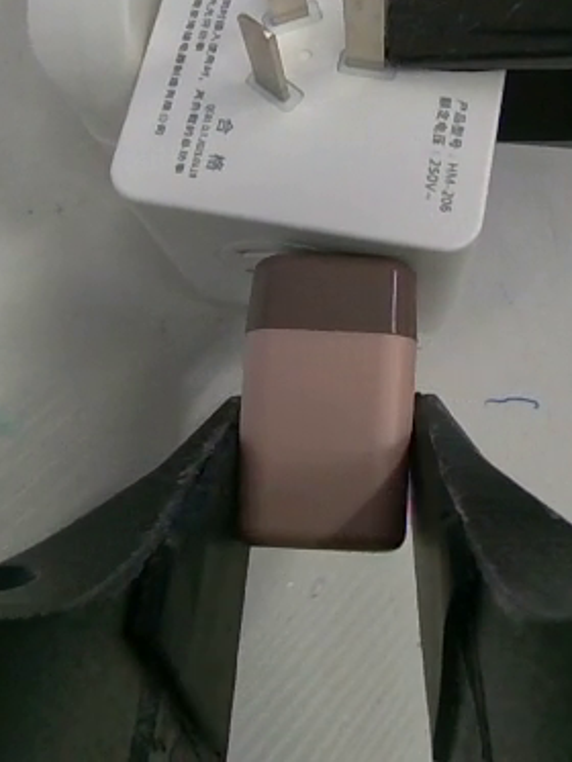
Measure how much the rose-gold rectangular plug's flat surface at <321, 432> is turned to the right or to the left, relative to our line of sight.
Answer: 5 deg left
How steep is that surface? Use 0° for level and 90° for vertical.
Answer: 39 deg
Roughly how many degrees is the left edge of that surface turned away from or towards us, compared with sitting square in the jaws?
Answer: 1 deg away
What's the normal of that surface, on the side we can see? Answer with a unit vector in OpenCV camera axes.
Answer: (-0.13, -0.03, -0.99)
